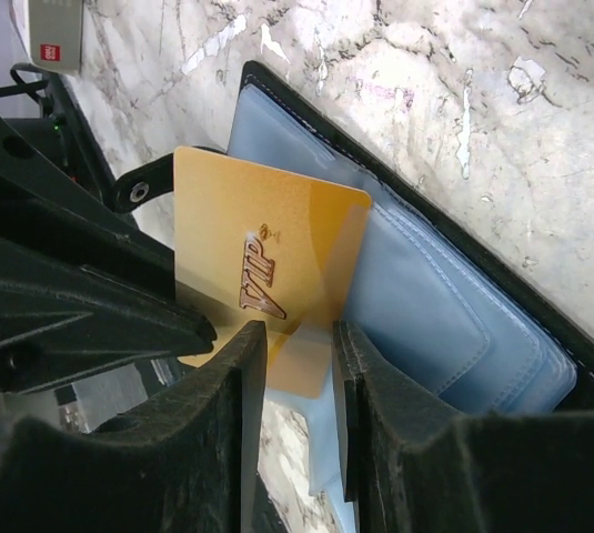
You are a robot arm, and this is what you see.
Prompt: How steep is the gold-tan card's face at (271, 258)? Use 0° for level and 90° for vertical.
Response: 48°

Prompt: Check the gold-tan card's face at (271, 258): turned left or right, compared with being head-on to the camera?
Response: left

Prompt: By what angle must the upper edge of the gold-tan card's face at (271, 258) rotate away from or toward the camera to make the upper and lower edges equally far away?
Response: turn it away from the camera by 32°

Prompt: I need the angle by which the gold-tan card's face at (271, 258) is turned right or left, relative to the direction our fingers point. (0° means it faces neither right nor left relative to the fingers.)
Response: left by 7°

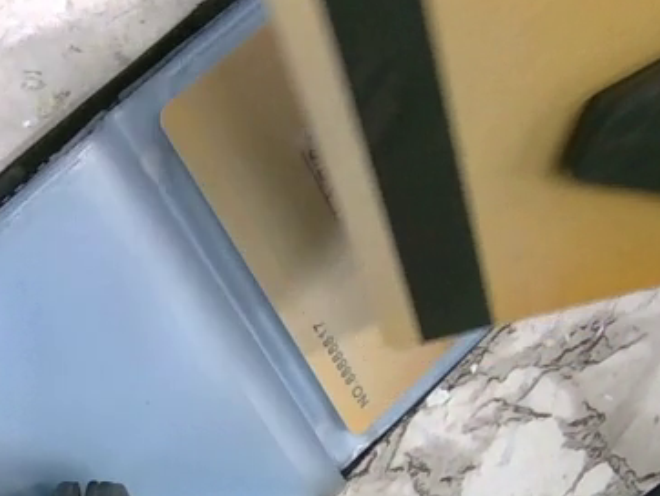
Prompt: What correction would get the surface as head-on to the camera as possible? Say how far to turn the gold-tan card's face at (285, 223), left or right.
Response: turn it left by 36°

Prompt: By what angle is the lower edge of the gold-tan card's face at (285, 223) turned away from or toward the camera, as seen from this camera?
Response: away from the camera by 1°

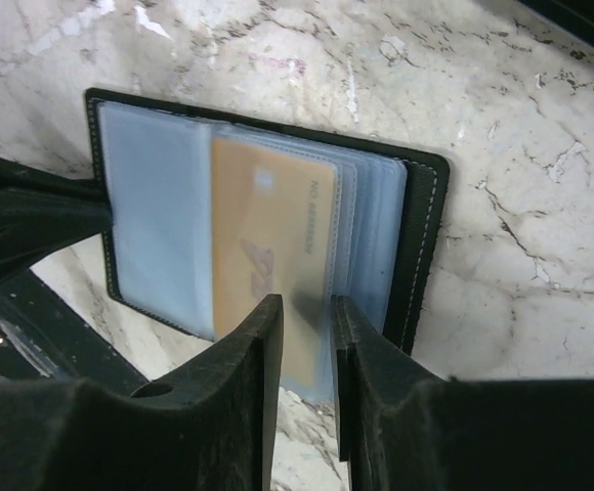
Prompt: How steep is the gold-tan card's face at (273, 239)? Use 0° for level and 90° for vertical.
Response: 2°

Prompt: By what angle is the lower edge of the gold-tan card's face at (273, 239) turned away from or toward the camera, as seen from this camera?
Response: away from the camera by 21°

